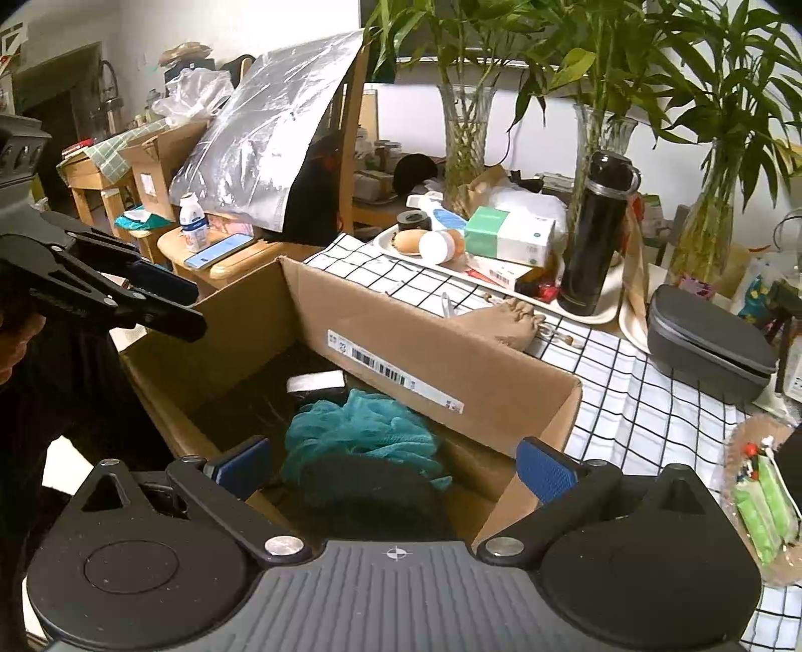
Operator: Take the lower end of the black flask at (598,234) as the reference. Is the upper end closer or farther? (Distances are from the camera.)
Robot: closer
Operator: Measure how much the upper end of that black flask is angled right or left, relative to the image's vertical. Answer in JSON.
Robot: {"direction": "right", "degrees": 14}
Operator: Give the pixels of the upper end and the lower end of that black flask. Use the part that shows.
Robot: (616,153) and (574,314)
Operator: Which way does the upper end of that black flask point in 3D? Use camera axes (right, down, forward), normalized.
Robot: (0.00, -0.78, -0.63)
